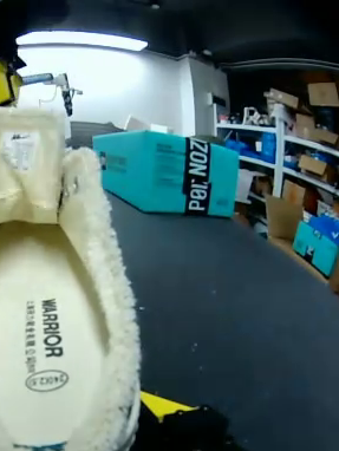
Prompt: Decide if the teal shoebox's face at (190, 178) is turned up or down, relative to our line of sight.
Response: down

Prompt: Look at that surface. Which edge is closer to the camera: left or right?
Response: the left edge

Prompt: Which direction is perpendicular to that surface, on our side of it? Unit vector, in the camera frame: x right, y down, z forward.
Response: (0.49, 0.33, -0.80)

